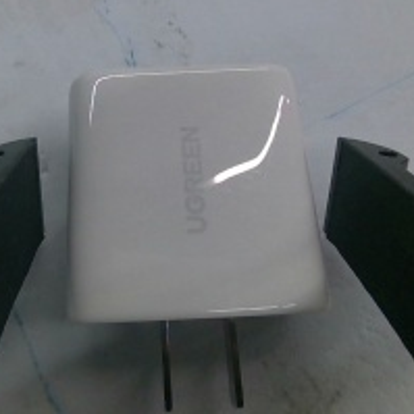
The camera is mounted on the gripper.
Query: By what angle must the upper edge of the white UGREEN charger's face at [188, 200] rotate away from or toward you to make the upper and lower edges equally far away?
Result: turn it toward me by 15°
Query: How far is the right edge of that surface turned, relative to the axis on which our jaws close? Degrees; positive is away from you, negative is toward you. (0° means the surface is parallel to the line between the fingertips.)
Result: -1
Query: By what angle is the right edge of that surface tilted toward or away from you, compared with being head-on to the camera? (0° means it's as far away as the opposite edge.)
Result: away by 5°
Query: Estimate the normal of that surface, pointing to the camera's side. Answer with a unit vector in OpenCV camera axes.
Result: (0.12, -0.24, -0.96)
